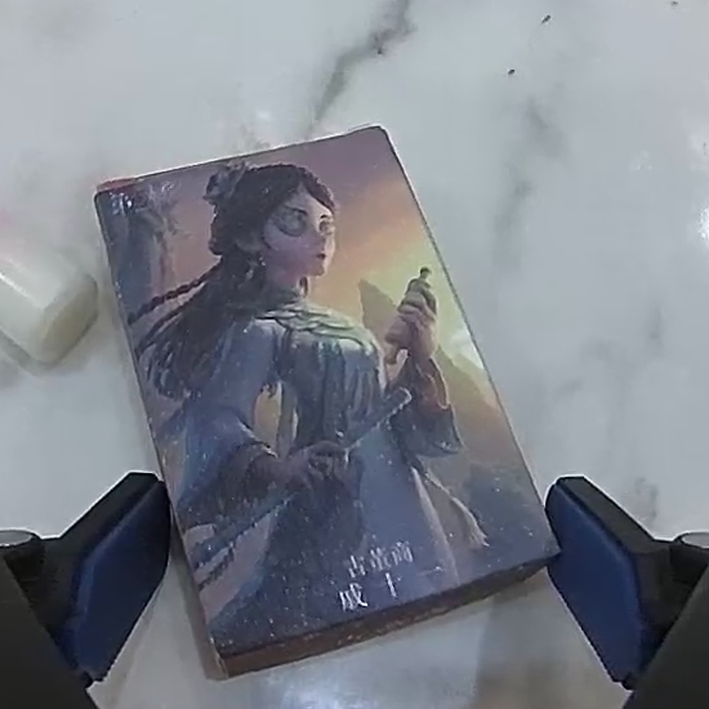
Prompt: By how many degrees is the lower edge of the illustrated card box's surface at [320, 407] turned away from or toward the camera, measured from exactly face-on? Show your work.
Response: Normal (right, down, forward): [0.11, -0.41, -0.90]
Result: toward the camera by 21°

